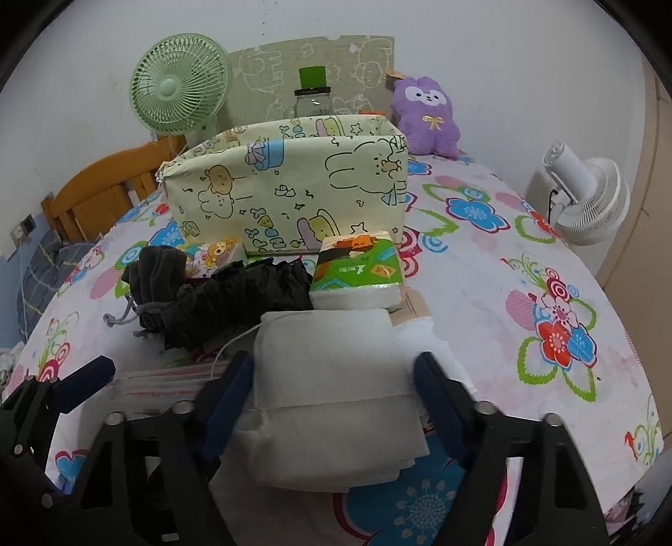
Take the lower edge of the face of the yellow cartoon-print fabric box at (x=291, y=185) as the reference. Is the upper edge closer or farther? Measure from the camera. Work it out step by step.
Normal (right, down, forward): (-0.03, 0.67, -0.74)
Result: Closer
